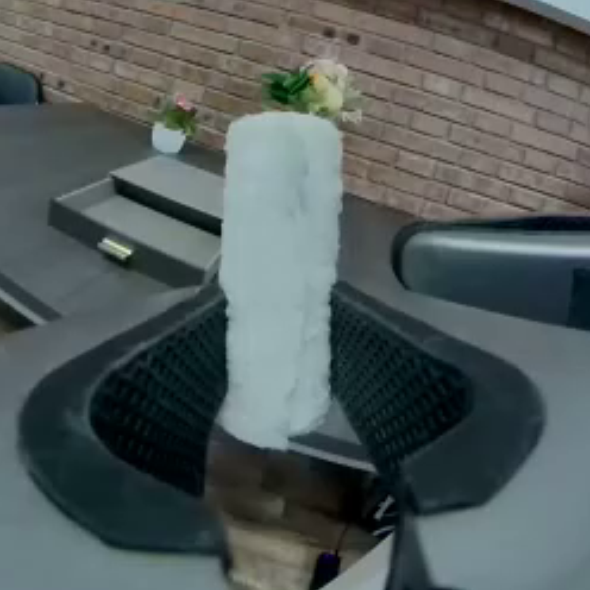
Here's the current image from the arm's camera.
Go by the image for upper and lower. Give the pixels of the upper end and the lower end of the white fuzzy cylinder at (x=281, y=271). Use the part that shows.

(x=283, y=112) and (x=277, y=446)

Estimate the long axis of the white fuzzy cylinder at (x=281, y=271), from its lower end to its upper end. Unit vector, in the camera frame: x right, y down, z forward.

[0.02, -0.94, -0.35]

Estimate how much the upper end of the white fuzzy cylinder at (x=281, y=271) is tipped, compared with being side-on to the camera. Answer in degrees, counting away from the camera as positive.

-21

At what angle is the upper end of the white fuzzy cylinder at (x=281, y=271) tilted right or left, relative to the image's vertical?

1 degree right

